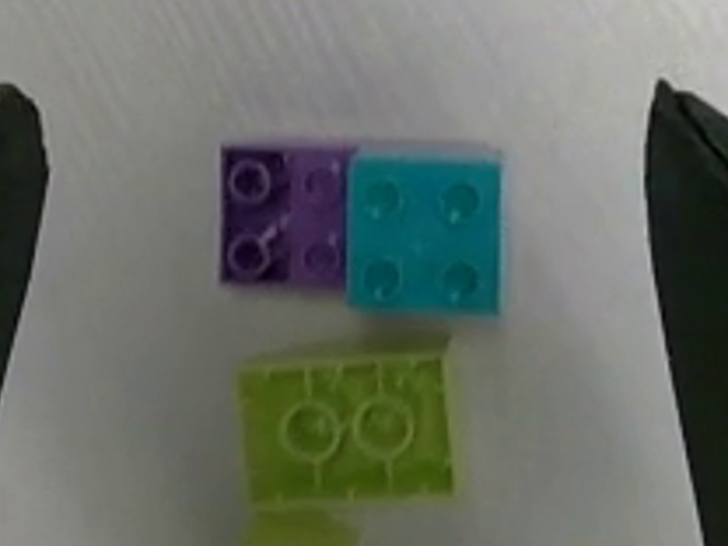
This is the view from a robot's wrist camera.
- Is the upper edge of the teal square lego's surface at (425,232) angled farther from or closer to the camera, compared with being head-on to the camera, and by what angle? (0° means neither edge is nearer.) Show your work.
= Normal (right, down, forward): [-0.14, 0.14, -0.98]
Result: 7 deg closer to the camera
